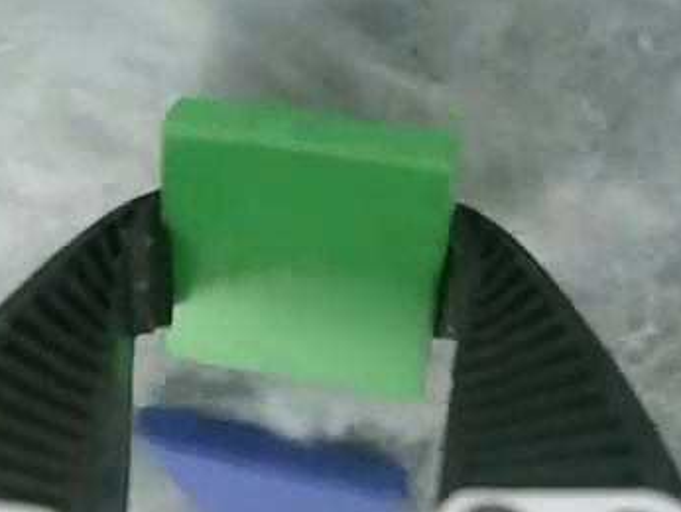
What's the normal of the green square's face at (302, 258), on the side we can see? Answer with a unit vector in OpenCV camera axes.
x=-0.11, y=0.54, z=-0.83
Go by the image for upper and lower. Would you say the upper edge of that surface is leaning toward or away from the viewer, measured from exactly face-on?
toward the viewer
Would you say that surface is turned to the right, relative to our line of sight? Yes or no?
no
